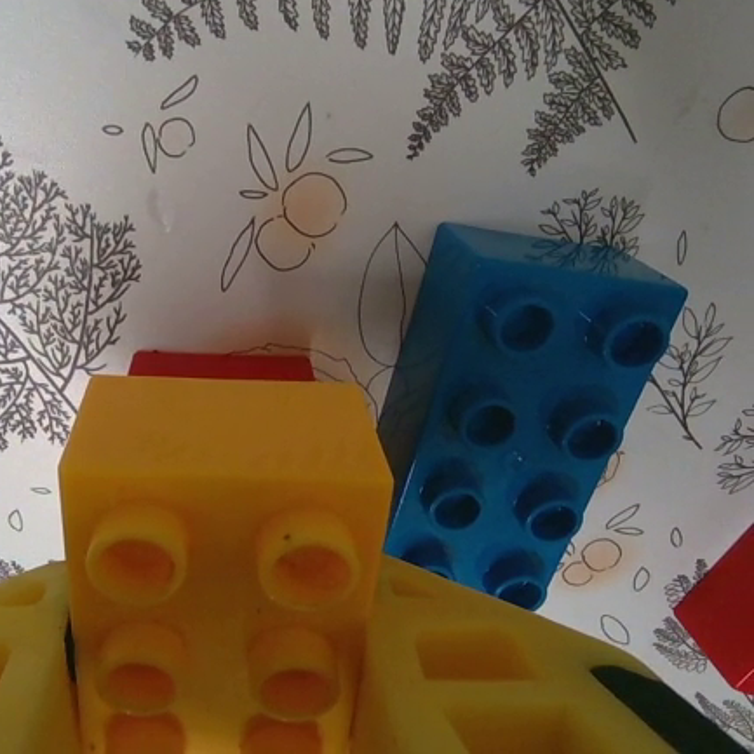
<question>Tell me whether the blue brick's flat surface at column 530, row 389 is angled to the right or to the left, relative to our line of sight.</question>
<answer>To the right.</answer>
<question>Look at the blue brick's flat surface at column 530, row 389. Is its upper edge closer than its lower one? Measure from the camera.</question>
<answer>Yes.</answer>
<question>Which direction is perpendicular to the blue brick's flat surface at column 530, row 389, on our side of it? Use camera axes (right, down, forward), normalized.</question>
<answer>x=0.18, y=0.46, z=-0.87</answer>
